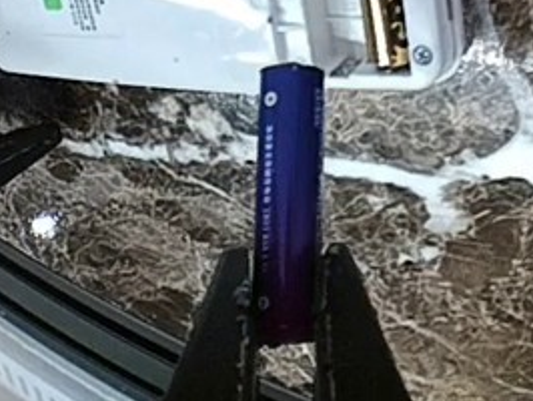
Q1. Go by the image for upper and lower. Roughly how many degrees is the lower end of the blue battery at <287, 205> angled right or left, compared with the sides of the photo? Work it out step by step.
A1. Ends: lower <281, 346>; upper <292, 64>
Result: 2° left

